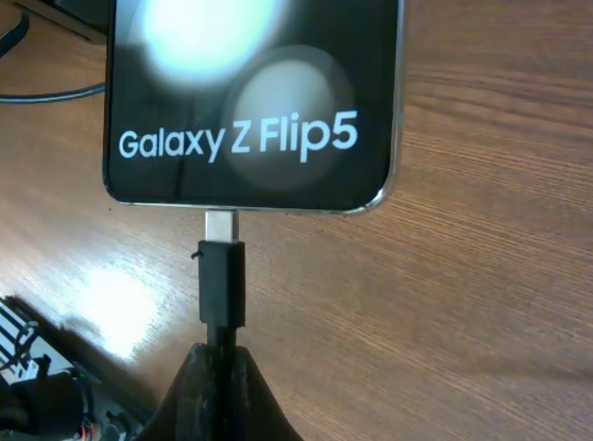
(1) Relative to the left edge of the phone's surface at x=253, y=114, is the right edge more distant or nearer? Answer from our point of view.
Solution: Nearer.
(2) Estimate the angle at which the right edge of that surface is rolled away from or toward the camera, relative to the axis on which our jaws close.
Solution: 30 deg toward.
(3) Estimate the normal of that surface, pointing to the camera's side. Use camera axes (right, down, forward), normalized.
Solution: [-0.34, -0.01, -0.94]
